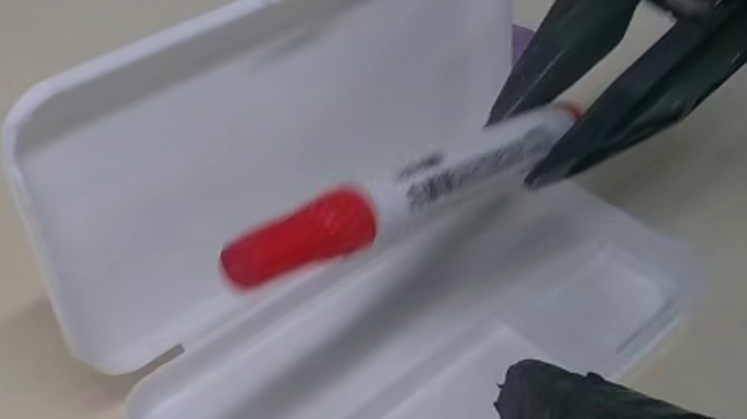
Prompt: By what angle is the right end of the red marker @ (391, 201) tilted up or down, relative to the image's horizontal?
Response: 23° up.

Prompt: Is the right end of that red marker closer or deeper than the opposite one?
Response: Deeper.

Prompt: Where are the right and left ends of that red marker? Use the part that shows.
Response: (580, 120) and (224, 273)

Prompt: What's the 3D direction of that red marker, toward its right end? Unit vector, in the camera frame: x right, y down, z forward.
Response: (0.73, -0.31, 0.61)

